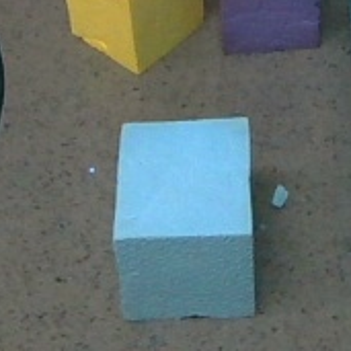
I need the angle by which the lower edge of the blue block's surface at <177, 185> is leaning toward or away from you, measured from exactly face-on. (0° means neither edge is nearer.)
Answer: Toward me by 36°.
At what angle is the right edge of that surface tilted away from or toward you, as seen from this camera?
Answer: Toward me by 6°.
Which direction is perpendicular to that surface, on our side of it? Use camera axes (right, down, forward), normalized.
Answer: [-0.08, -0.60, -0.80]
